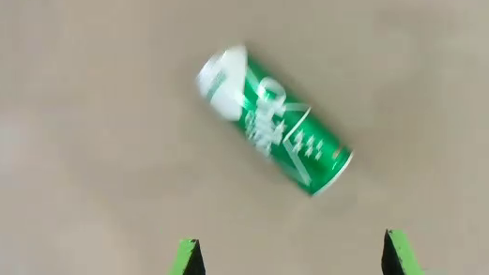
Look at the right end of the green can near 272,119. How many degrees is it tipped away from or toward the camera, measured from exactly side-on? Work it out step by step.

Ends: right 335,179; left 209,59
Axis, left to right (right, down, forward): x=0.73, y=0.68, z=0.02
Result: 3° away

